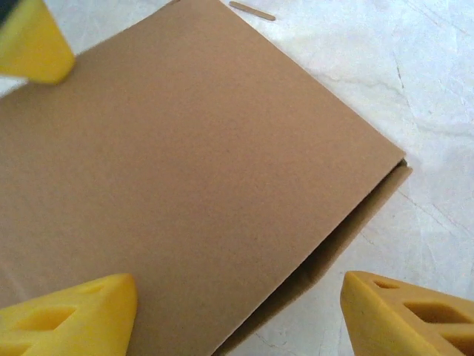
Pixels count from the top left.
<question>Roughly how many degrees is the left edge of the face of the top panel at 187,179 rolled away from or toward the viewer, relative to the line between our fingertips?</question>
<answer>toward by 2 degrees</answer>
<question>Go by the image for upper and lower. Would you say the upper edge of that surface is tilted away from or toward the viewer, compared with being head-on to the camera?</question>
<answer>away</answer>
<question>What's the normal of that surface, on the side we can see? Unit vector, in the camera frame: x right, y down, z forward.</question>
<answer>x=0.04, y=-0.37, z=-0.93</answer>
